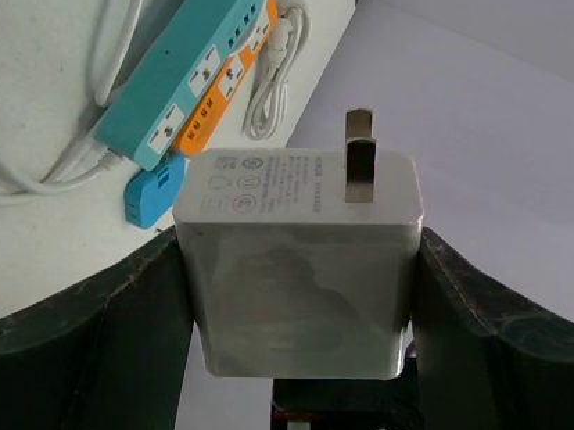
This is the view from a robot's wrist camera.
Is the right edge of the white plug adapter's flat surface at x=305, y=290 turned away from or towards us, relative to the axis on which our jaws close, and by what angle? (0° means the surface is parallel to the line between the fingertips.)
1° towards

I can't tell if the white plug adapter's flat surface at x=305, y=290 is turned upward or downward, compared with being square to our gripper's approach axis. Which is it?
up

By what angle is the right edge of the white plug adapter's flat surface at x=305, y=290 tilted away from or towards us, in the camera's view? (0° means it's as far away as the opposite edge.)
4° towards

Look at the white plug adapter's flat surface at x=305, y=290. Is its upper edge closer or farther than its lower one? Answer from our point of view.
closer

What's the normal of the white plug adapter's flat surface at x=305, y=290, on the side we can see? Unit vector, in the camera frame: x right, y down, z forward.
[-0.07, 0.64, -0.77]

